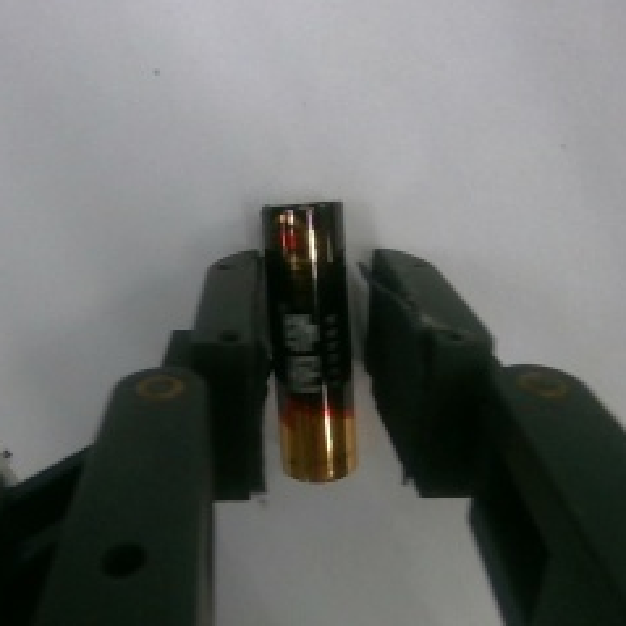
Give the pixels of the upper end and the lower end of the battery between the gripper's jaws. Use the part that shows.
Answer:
(304, 203) and (319, 481)
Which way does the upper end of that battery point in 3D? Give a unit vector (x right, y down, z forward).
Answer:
x=-0.05, y=-0.98, z=-0.20
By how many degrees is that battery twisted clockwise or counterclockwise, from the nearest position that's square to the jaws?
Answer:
counterclockwise by 4°
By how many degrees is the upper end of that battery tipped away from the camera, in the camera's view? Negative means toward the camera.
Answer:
-15
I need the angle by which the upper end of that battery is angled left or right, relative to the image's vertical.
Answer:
left by 3°
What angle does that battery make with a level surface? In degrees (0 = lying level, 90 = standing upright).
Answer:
0°
